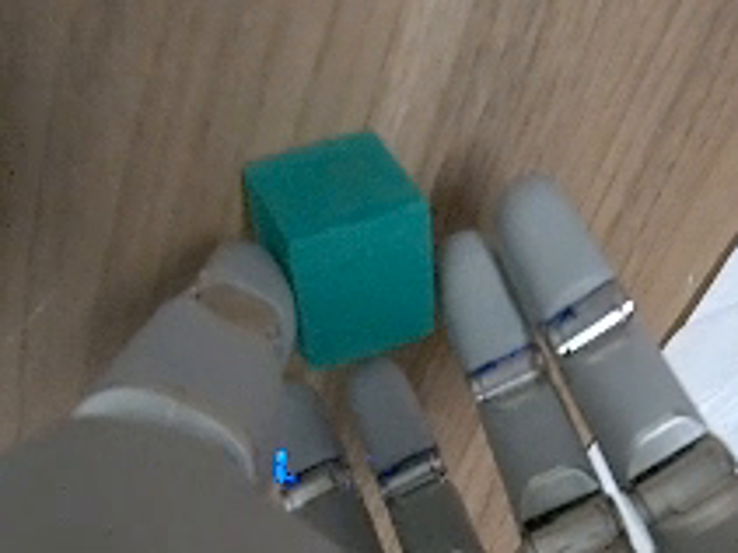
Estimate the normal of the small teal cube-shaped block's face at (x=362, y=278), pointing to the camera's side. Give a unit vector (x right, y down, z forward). (0.32, 0.51, -0.79)
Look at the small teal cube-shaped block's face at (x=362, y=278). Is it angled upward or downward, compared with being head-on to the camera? Down.
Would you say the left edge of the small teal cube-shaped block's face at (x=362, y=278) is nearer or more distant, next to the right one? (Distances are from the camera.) Nearer.
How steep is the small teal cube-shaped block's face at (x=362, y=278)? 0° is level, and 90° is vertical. 2°.
